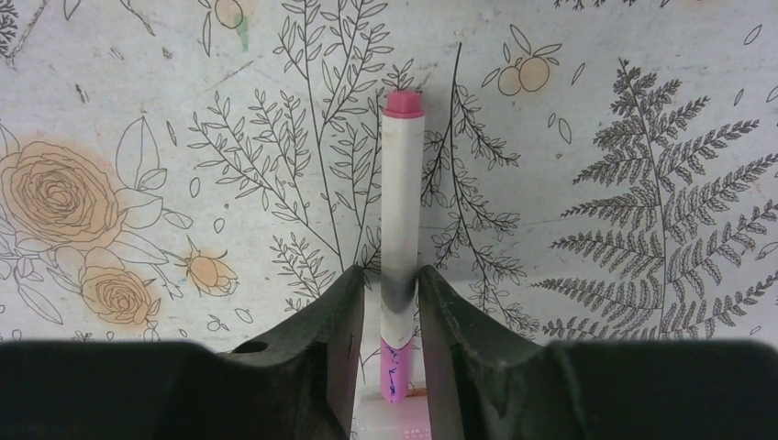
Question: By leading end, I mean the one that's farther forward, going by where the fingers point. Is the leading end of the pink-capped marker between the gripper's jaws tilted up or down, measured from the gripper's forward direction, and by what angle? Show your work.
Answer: Ends: upper column 402, row 91; lower column 394, row 402
Axis, lower to upper (right, down, forward): x=0.01, y=-0.90, z=-0.44
Fingers: x=0.01, y=-0.76, z=0.65
Result: 67 degrees up

